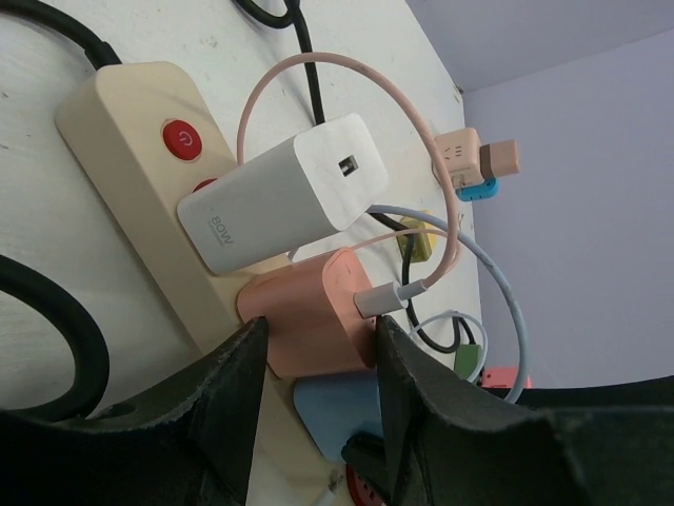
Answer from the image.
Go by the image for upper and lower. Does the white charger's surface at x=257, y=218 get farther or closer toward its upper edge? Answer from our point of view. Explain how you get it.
Normal (right, down, forward): (-0.42, 0.43, -0.80)
Result: closer

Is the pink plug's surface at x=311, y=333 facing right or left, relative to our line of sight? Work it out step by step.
Normal (right, down, forward): (-0.41, 0.40, -0.82)
Result: left

